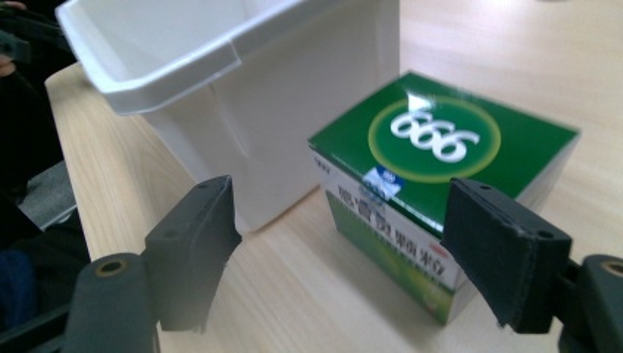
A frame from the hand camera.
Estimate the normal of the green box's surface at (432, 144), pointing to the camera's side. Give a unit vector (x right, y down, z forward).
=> [-0.23, -0.64, -0.73]
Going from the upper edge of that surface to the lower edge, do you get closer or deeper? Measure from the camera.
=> closer
